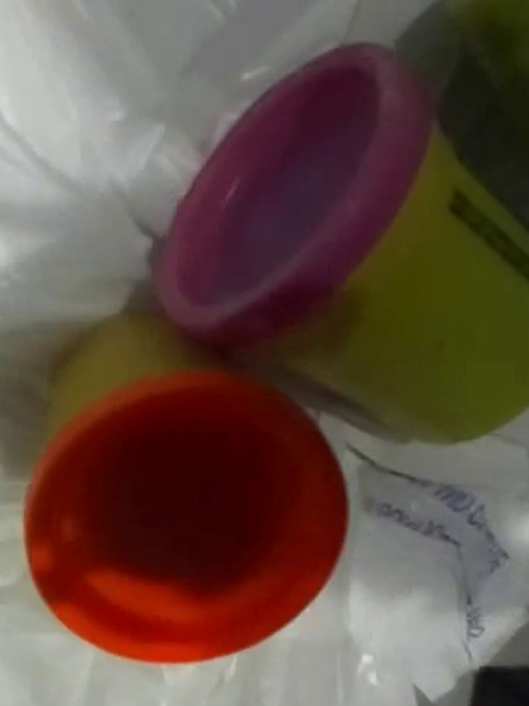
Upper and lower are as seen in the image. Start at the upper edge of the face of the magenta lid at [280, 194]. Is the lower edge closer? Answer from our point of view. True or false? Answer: true
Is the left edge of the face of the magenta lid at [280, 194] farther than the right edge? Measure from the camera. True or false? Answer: true
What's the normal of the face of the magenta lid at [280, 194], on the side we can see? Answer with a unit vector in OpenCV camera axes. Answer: x=-0.64, y=-0.46, z=-0.61
